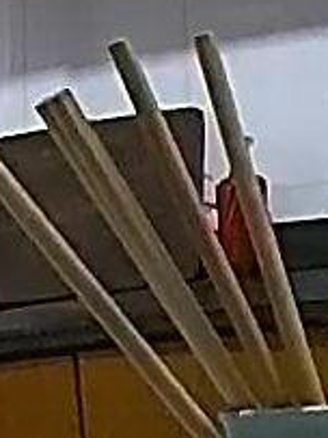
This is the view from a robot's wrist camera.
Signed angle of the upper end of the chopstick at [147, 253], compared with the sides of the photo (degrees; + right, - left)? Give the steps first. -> Ends: upper [51, 96]; lower [247, 411]
Result: -32
